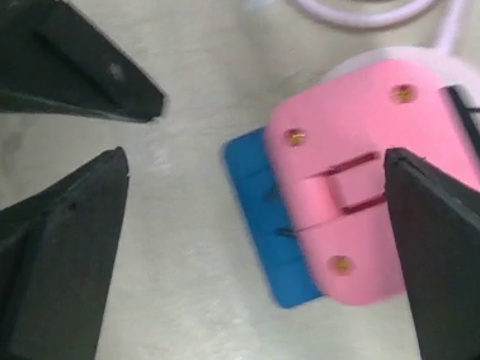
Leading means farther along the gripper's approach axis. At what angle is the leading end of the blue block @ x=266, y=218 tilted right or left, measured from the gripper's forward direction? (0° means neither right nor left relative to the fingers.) left by 20°
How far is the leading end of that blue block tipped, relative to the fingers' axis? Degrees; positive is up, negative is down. 25
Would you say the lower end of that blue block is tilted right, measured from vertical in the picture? yes
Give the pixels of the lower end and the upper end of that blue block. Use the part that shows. x=295, y=306 and x=239, y=136
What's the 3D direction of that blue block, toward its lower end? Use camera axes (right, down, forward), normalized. x=0.31, y=0.94, z=-0.13
